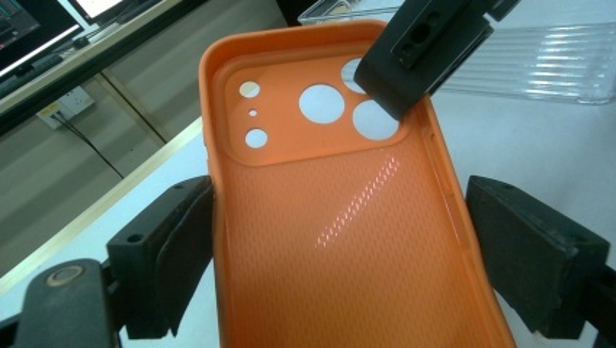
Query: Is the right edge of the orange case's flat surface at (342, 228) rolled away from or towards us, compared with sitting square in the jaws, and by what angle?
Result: 1 deg away
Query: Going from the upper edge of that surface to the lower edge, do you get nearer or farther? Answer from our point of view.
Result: nearer
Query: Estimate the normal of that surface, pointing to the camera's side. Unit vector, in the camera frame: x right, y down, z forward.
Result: x=0.02, y=-0.33, z=-0.94
